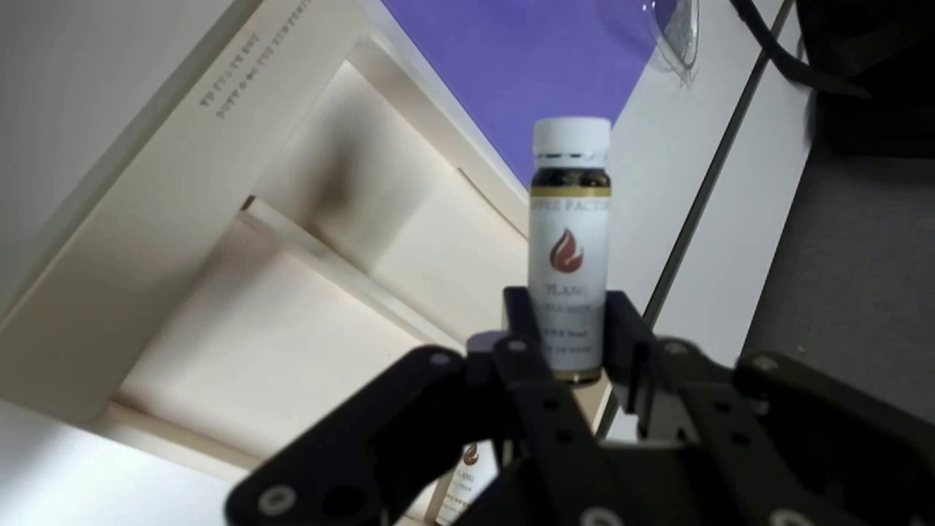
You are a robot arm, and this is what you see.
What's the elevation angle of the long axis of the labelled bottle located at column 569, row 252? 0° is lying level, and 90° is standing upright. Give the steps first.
Ends: lower column 572, row 385; upper column 566, row 117
Axis, upper to lower (right, down, forward): x=0.04, y=1.00, z=0.09
Up: x=0.67, y=0.02, z=-0.74
Result: 1 degree

